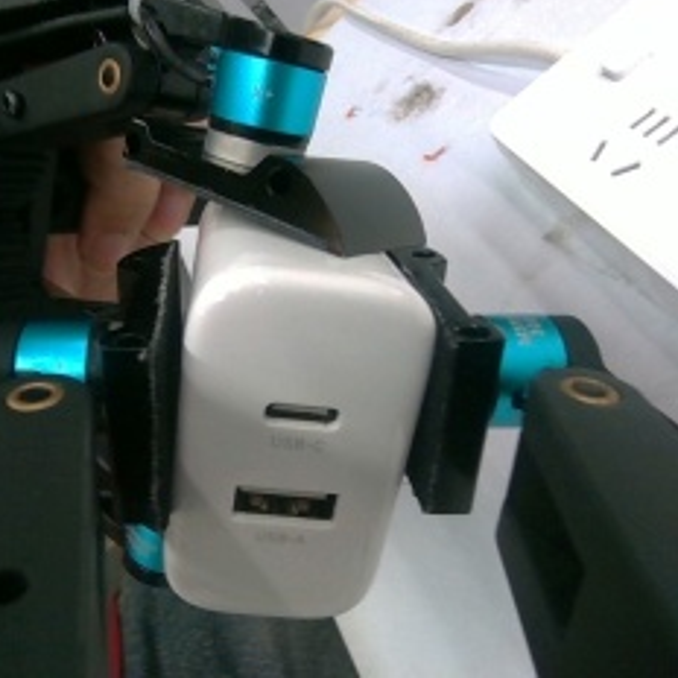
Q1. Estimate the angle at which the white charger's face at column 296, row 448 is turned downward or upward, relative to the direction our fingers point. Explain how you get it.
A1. Normal (right, down, forward): x=0.14, y=0.39, z=-0.91
Fingers: x=-0.17, y=-0.33, z=0.93
Result: Down by 4°.

